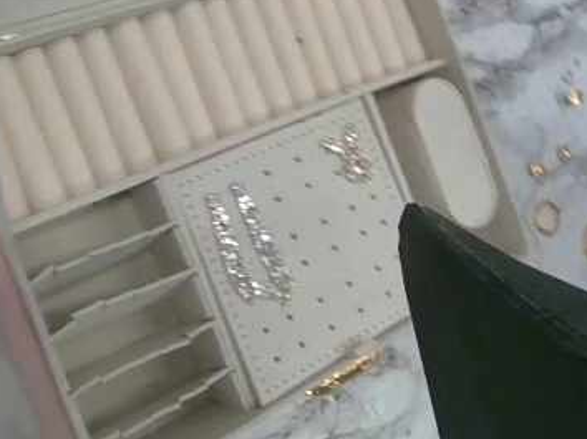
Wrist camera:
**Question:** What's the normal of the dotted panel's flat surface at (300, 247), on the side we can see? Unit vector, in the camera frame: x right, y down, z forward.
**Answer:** (0.52, -0.12, -0.85)

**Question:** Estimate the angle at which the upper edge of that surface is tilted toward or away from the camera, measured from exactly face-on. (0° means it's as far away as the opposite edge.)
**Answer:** away from the camera by 6°

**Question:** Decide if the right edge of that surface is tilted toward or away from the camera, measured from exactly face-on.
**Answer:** away from the camera

